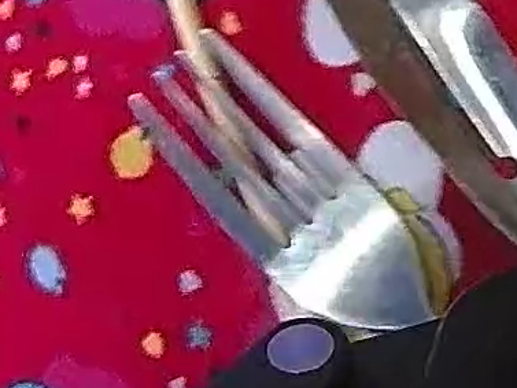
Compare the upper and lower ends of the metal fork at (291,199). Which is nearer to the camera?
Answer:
The lower end
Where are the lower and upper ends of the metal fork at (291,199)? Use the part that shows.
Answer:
(417,336) and (178,51)
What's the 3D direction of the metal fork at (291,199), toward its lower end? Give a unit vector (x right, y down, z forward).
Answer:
[0.61, 0.74, -0.30]
